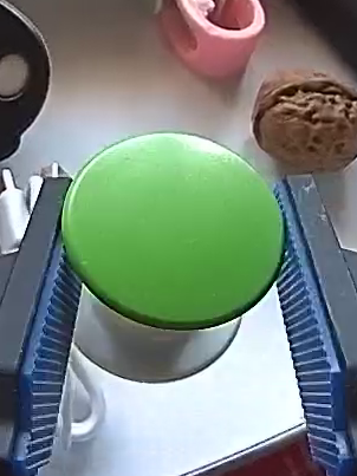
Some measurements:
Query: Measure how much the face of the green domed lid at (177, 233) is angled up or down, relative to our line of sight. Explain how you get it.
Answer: Normal (right, down, forward): x=0.12, y=-0.40, z=-0.91
Result: up by 24 deg
